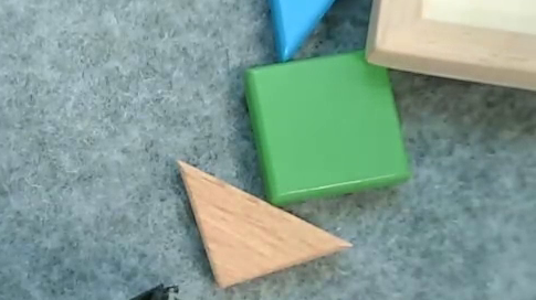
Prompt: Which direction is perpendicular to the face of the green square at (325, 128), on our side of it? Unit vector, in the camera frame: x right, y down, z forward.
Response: [0.13, -0.24, -0.96]

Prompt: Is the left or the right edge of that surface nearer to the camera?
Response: left

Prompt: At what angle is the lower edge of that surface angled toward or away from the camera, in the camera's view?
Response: 16 degrees toward

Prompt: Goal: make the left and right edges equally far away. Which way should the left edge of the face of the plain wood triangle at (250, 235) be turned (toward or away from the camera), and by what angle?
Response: turn it 4 degrees away from the camera

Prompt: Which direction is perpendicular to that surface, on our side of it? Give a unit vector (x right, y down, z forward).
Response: [0.10, -0.22, -0.97]

